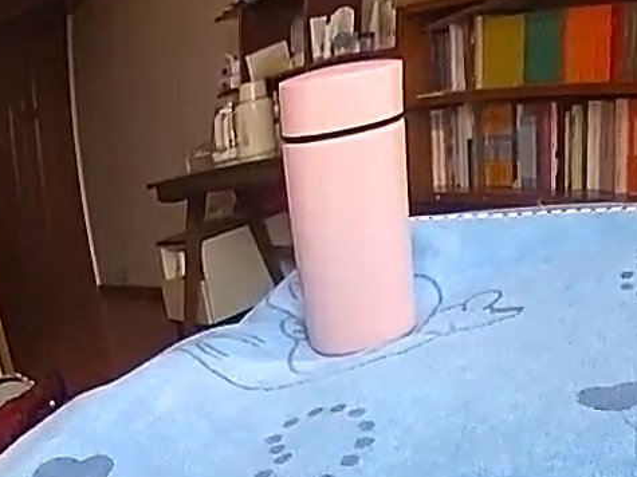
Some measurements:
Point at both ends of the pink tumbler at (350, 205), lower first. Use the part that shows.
(363, 350) and (347, 62)
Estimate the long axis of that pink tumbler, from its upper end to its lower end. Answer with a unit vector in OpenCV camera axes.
(0.15, 0.95, 0.28)
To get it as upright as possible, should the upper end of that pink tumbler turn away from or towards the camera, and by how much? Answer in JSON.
{"turn": "away", "degrees": 3}
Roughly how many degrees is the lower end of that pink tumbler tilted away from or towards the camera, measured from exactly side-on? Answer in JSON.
{"direction": "away", "degrees": 15}
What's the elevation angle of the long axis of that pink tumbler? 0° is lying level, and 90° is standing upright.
85°
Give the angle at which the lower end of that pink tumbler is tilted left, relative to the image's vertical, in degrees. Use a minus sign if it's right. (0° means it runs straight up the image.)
-3
